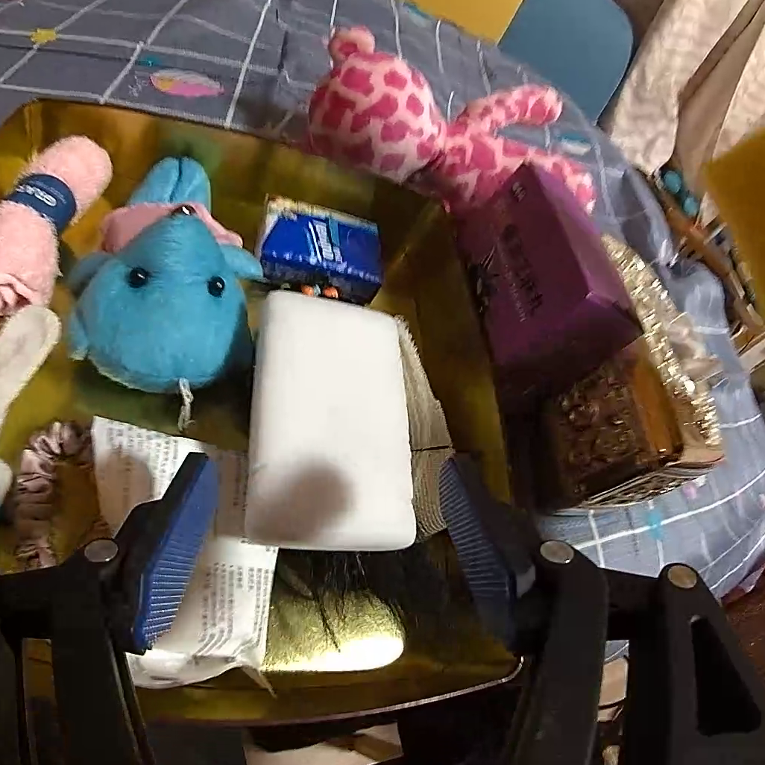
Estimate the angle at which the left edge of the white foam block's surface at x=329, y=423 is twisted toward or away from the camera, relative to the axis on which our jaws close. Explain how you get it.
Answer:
Normal (right, down, forward): x=0.45, y=-0.37, z=-0.81
Line between the fingertips: x=0.99, y=0.00, z=0.13
Result: Toward the camera by 20 degrees.
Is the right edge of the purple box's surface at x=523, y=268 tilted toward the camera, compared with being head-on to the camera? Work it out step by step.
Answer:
Normal (right, down, forward): x=-0.83, y=-0.21, z=-0.51
Result: Yes.
